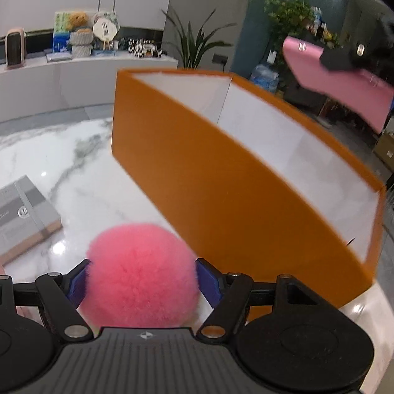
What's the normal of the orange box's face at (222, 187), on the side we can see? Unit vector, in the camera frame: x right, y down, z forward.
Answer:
x=-0.71, y=0.29, z=-0.64
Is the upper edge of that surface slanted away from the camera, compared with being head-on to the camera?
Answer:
nope
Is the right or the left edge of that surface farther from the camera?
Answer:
left
